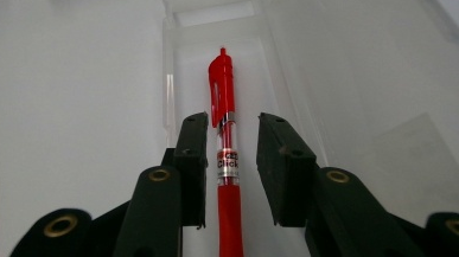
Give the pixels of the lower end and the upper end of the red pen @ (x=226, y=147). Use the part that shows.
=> (x=233, y=256) and (x=219, y=48)
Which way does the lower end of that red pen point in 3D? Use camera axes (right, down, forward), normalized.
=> [0.07, 0.90, -0.43]
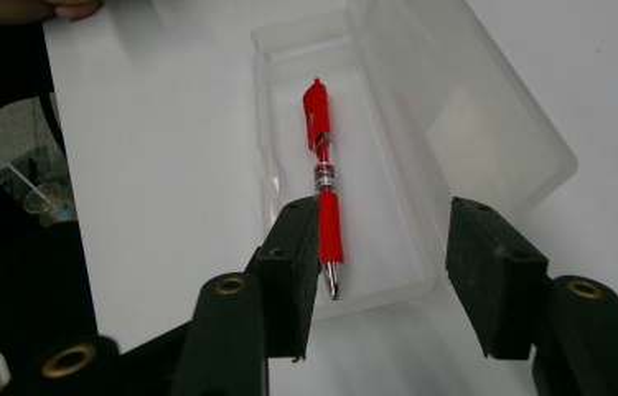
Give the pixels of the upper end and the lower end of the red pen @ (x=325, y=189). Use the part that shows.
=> (x=315, y=78) and (x=335, y=299)
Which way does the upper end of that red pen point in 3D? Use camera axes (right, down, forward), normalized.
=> [-0.05, -0.84, 0.54]
